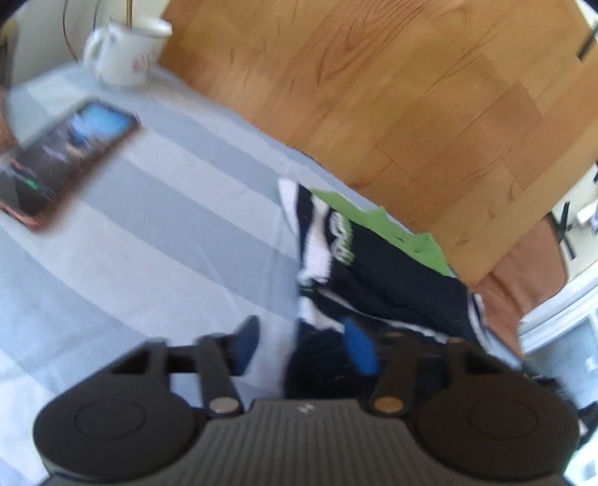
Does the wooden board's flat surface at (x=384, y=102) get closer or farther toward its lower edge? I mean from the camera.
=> farther
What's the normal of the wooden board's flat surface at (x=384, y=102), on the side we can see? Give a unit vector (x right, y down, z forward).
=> (-0.12, 0.63, -0.77)
